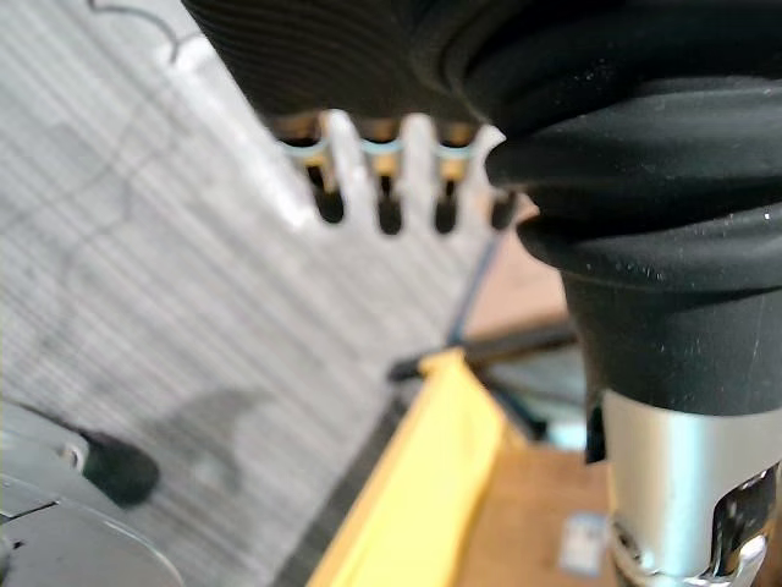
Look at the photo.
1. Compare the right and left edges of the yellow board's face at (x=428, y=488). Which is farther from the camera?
right
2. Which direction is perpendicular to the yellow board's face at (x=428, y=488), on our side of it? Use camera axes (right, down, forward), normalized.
[0.56, -0.32, -0.77]
